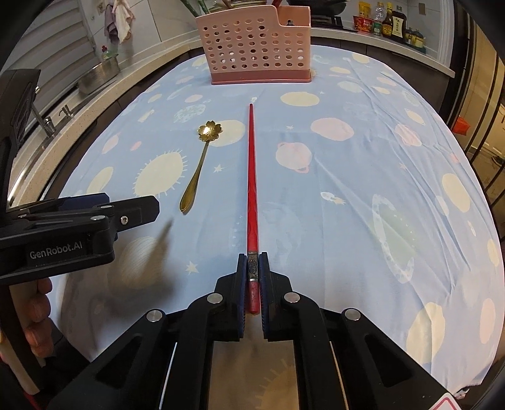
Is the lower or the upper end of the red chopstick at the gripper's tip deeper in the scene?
Upper.
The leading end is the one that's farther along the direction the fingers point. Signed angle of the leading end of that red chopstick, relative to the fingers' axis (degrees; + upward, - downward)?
42
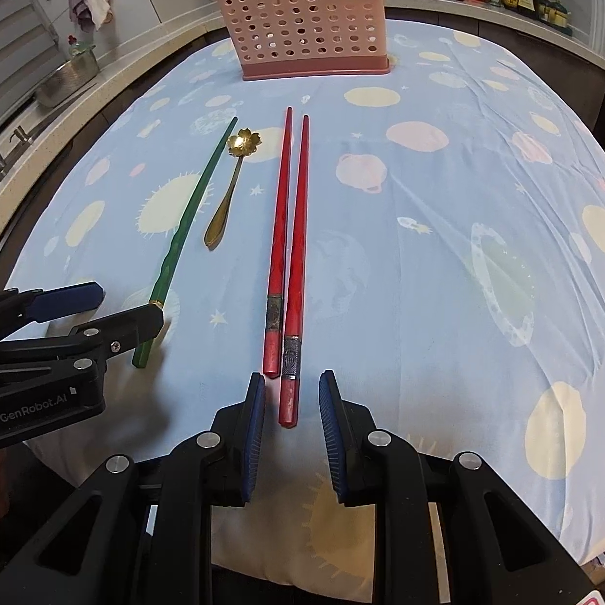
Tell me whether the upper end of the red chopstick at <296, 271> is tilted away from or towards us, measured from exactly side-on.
Away.
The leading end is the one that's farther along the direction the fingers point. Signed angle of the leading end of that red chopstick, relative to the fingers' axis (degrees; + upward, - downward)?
49
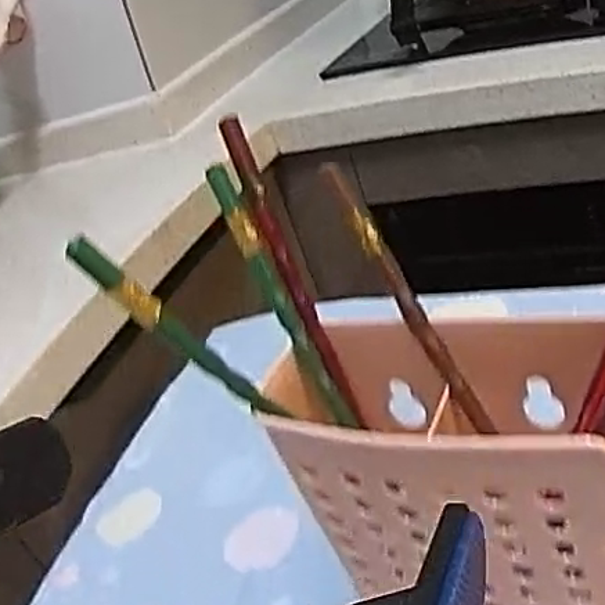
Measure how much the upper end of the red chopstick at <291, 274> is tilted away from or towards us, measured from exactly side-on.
3 degrees towards.
